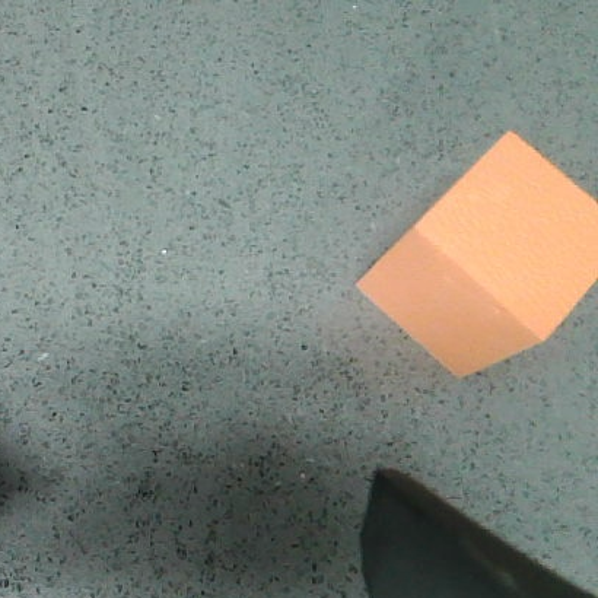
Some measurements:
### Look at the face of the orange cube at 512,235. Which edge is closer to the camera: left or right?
left

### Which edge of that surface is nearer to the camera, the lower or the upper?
lower

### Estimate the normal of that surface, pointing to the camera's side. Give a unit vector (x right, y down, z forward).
[0.28, -0.31, -0.91]

